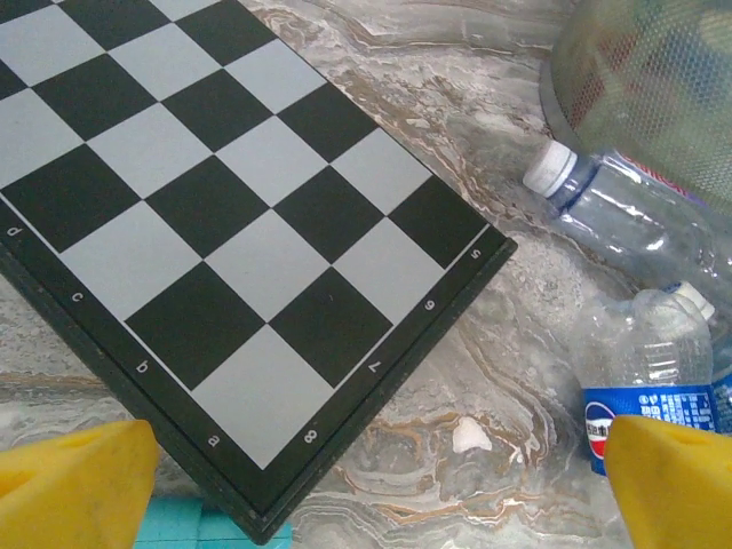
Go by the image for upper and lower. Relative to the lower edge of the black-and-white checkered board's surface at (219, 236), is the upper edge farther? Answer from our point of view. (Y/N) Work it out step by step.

Normal (right, down, forward): (0.22, -0.38, -0.90)
Result: Y

